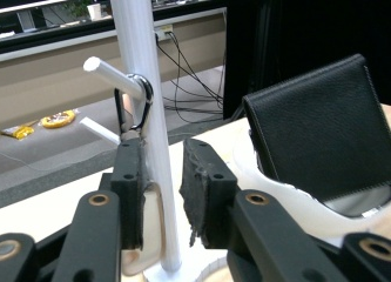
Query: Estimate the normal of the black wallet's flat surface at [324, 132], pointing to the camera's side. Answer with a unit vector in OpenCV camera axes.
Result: x=0.03, y=0.11, z=-0.99
